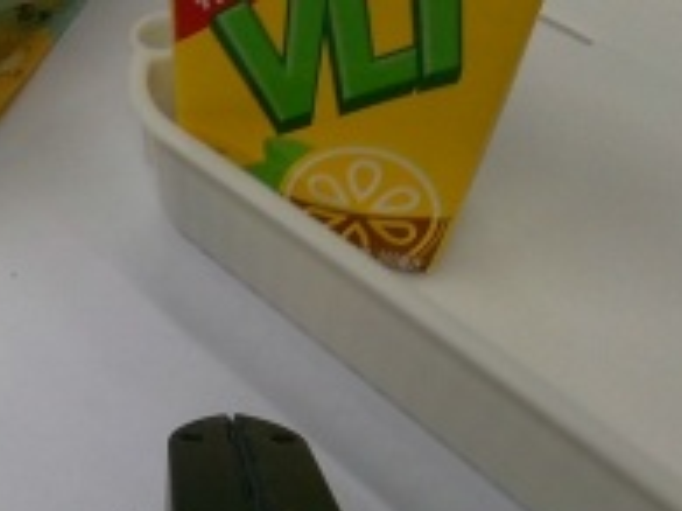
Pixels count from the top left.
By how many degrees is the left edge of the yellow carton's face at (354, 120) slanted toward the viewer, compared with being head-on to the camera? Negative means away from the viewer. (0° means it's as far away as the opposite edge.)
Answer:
-3
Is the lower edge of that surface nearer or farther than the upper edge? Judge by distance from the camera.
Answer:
Farther.
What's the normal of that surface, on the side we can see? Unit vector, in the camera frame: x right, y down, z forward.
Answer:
[-0.07, 0.68, -0.73]
